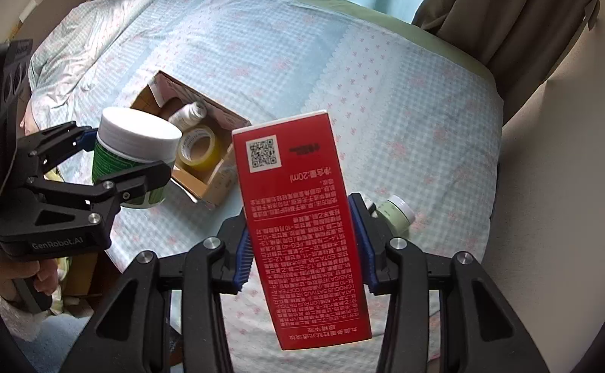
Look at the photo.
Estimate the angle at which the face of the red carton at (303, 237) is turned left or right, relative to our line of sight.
3° left
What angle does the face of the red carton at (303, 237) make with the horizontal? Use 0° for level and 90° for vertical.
10°
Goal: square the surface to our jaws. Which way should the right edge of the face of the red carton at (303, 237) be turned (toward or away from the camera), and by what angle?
Turn it 4° away from the camera
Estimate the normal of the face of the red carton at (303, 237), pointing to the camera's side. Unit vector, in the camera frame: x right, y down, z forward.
x=-0.06, y=-0.03, z=-1.00
